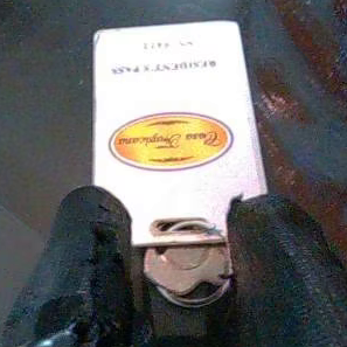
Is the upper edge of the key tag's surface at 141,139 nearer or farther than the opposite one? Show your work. Normal (right, down, forward): (0.01, -0.51, -0.86)
Result: Farther
